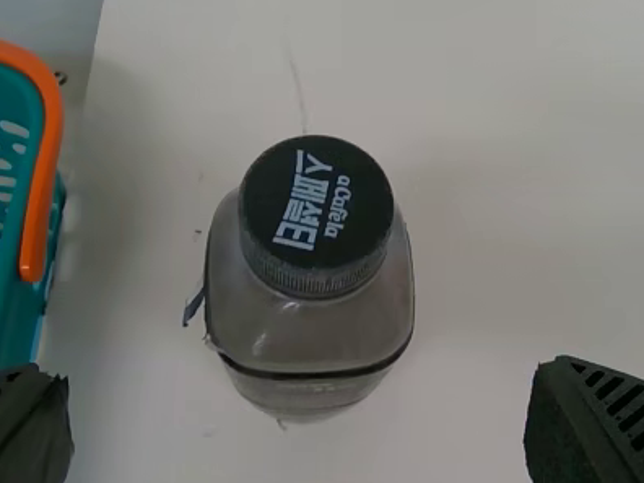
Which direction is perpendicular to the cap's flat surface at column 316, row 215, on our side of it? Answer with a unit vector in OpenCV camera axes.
(0.04, -0.42, -0.91)
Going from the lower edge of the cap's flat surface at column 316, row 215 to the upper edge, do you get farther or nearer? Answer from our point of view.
farther
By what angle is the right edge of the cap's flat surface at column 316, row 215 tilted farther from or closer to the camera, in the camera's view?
2 degrees farther
